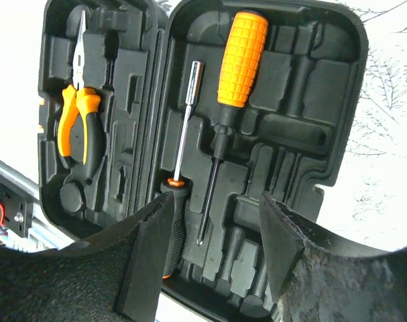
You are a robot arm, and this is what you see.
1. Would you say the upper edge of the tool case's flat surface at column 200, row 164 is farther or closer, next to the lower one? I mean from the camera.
Closer.
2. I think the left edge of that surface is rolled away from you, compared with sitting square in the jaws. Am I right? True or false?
True.
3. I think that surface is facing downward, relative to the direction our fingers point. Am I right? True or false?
False.
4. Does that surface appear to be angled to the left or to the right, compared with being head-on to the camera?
Left.
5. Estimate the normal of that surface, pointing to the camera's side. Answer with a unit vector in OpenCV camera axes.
[-0.49, 0.16, -0.86]
